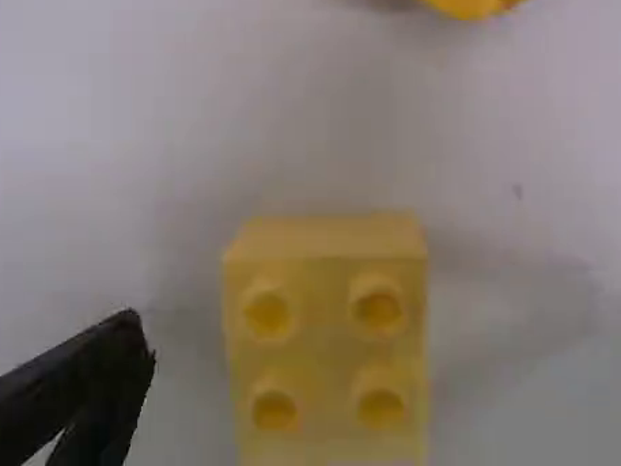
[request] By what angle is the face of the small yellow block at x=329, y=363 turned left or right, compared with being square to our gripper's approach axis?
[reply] 3 degrees right.
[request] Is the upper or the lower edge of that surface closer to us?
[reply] Upper.
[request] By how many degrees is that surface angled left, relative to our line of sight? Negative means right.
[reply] 5
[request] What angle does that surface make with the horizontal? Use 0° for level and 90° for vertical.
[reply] 1 degree.
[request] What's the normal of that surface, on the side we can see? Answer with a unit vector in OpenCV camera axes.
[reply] [-0.12, 0.34, -0.93]
